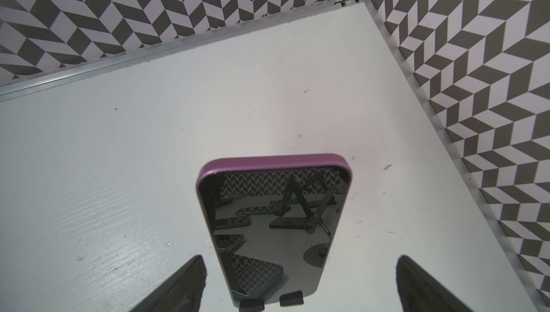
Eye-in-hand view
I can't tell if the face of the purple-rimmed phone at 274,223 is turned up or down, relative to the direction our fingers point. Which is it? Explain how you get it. Normal (right, down, forward): [0.11, 0.61, -0.78]
Fingers: [0.08, -0.45, 0.89]
Result: down
